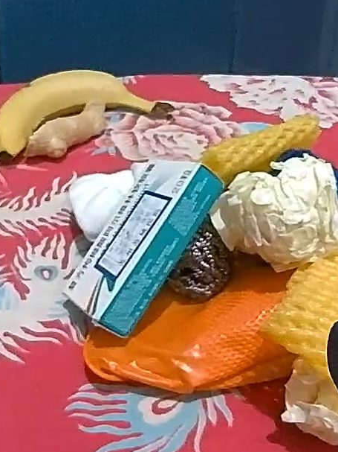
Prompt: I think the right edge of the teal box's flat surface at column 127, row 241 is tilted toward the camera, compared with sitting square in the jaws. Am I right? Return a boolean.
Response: true

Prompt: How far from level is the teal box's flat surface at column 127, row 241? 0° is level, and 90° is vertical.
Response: 45 deg

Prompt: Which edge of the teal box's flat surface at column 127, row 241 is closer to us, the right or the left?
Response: right

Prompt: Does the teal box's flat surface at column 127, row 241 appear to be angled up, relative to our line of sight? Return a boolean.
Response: true

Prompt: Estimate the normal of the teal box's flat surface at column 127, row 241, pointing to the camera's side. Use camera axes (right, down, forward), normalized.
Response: x=-0.66, y=-0.53, z=-0.53

